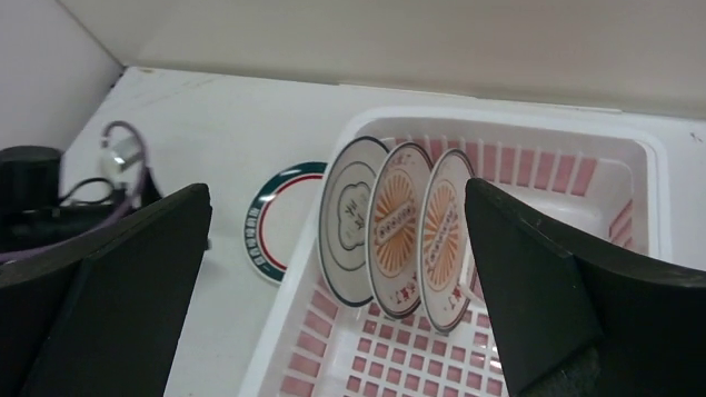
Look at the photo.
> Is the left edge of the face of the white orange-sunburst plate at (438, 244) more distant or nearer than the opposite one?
nearer
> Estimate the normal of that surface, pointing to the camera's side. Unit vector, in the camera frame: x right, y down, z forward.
x=0.84, y=0.07, z=-0.54
